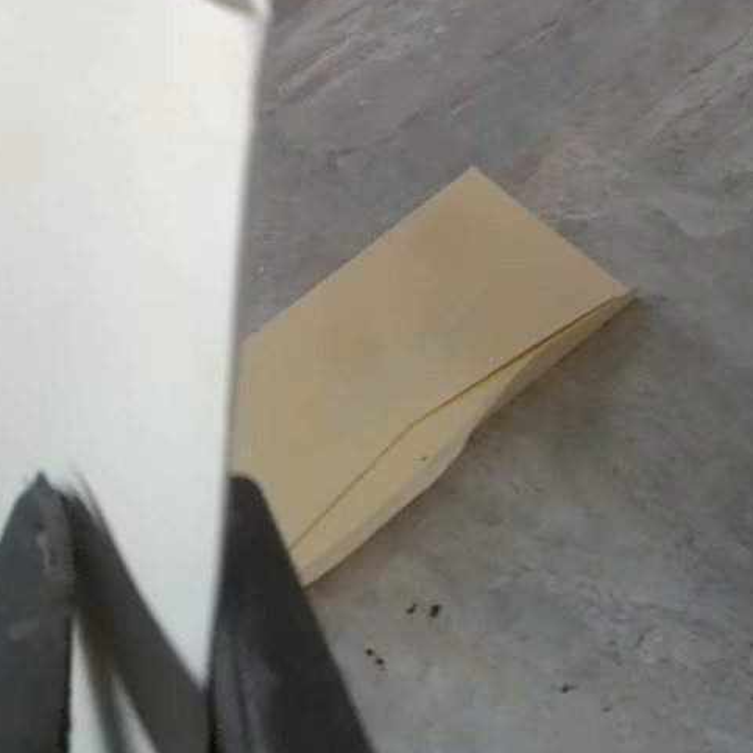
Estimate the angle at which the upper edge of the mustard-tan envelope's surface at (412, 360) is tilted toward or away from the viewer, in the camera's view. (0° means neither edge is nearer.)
37° away from the viewer
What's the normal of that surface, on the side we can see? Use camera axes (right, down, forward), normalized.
[-0.28, -0.57, -0.77]
